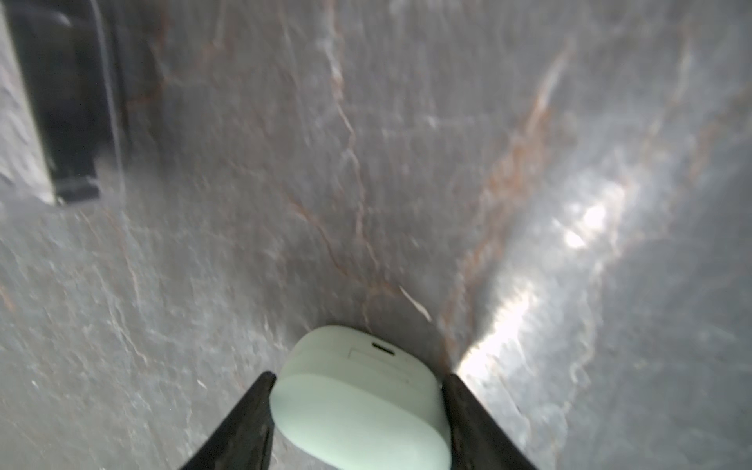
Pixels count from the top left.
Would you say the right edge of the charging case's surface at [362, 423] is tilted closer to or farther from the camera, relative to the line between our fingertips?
Closer
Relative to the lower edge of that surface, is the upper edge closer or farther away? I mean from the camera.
Closer
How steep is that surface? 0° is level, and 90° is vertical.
7 degrees
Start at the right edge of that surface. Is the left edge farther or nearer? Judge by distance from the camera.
Farther
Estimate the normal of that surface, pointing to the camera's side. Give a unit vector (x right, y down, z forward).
[-0.15, 0.31, -0.94]
